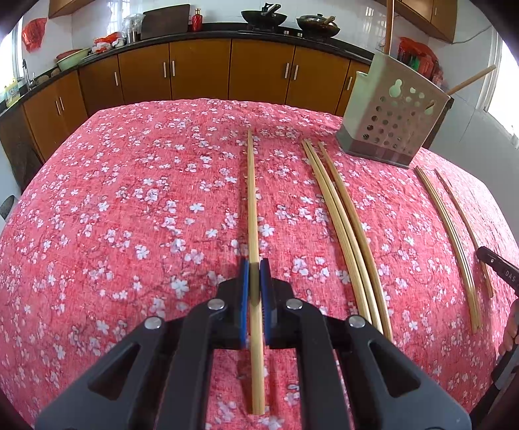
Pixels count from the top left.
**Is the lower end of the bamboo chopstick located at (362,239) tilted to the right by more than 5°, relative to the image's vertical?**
yes

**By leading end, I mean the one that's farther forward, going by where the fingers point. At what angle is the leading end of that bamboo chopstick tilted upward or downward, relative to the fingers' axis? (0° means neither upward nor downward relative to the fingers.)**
upward by 36°

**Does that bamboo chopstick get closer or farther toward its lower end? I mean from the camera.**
closer

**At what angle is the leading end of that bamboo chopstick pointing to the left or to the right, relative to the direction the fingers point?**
to the left by 3°

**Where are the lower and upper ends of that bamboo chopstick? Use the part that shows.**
(388,342) and (318,141)

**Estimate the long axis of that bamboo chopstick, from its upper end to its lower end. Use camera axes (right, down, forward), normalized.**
x=0.06, y=0.78, z=-0.62

